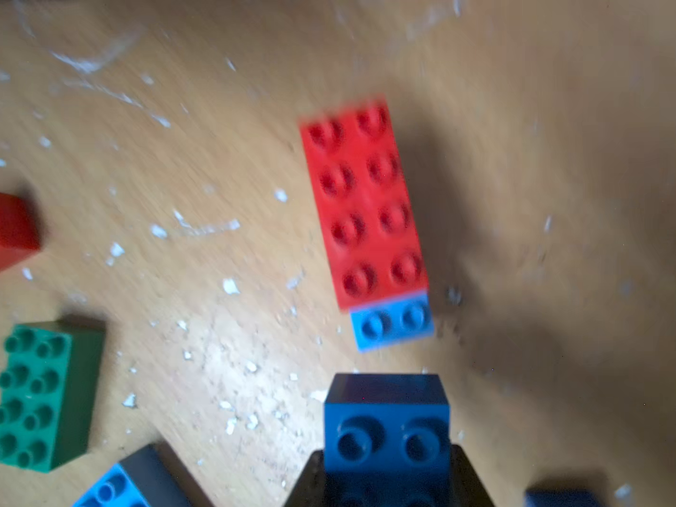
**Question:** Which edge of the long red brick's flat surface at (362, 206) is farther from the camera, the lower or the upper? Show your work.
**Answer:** Normal (right, down, forward): (-0.15, -0.15, -0.98)
Result: Upper

